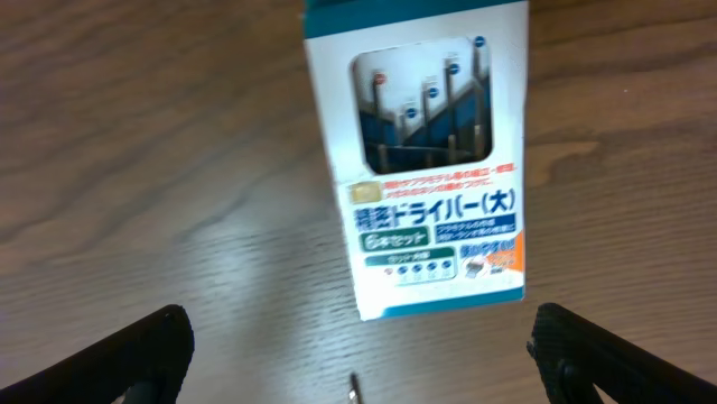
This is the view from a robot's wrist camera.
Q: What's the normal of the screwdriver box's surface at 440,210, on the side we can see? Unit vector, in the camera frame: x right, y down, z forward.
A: [-0.01, 0.36, -0.93]
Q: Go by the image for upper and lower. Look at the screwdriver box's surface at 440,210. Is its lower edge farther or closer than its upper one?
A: farther
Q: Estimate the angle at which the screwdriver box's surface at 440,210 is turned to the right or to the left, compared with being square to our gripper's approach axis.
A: 1 deg to the left
